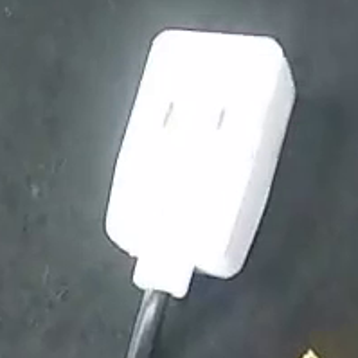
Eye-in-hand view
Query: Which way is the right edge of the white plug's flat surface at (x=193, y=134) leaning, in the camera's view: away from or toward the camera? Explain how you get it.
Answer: Normal (right, down, forward): x=-0.31, y=-0.34, z=-0.89
Result: toward
